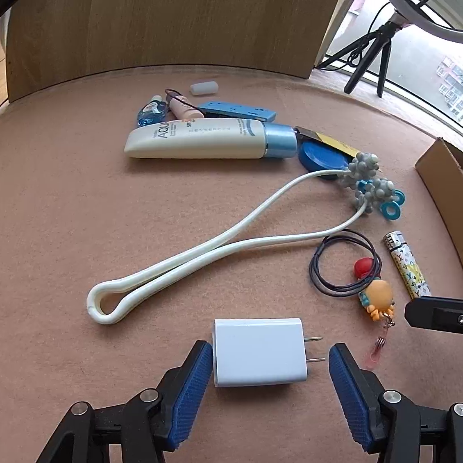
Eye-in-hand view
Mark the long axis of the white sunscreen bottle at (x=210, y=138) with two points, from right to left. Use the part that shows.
(x=297, y=143) and (x=124, y=145)

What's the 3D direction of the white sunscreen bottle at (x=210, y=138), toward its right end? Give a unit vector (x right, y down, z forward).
[0.99, -0.05, 0.16]

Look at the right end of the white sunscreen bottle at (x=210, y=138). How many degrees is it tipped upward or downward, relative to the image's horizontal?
1 degree up

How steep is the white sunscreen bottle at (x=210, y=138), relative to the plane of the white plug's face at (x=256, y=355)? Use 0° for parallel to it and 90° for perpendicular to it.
1 degree

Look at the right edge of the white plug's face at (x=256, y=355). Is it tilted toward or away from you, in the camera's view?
away

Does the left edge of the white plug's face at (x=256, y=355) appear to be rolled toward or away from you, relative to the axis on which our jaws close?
toward

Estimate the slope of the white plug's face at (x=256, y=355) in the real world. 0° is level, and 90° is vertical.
1 degree

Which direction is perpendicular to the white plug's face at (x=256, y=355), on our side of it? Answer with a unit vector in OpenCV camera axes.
[0.13, -0.54, -0.83]

